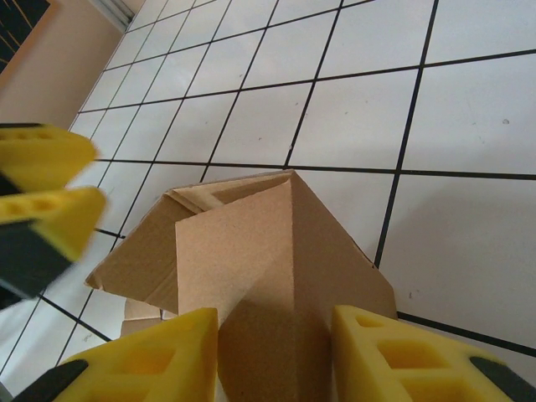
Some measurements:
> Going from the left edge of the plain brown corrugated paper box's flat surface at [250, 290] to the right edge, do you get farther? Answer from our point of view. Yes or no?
no
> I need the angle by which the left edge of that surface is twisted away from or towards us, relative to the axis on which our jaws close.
away from us by 33 degrees
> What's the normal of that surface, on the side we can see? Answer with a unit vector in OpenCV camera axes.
x=-0.57, y=-0.28, z=-0.78
